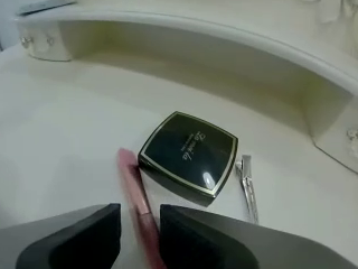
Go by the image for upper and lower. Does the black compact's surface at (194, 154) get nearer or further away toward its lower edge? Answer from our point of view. nearer
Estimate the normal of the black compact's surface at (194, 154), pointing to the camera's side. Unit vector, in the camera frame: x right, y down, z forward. [0.12, -0.62, -0.78]
